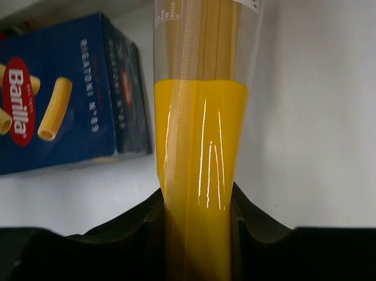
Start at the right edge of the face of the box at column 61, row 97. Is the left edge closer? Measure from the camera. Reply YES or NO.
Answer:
NO
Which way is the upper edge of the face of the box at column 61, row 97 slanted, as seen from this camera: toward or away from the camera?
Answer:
away
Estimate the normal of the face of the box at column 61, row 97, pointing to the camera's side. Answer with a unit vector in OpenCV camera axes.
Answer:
x=-0.23, y=-0.08, z=-0.97
